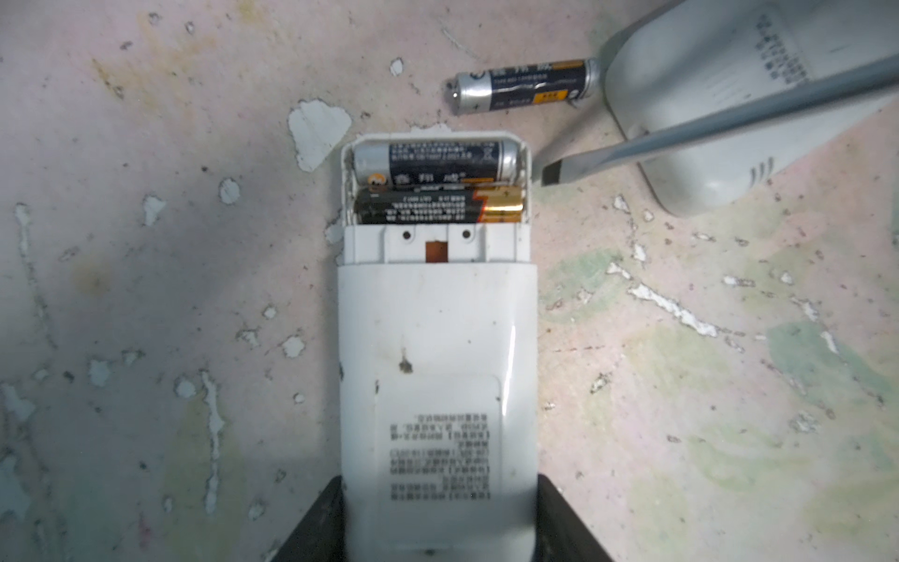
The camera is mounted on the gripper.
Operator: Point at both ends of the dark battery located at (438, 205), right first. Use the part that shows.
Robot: (523, 203) and (354, 207)
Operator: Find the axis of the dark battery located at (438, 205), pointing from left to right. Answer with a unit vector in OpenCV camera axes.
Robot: x=1.00, y=-0.02, z=0.02
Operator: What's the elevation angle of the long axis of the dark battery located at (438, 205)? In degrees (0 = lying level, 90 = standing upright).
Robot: 4°.
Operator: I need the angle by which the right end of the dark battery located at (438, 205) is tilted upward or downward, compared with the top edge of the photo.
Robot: 1° upward.
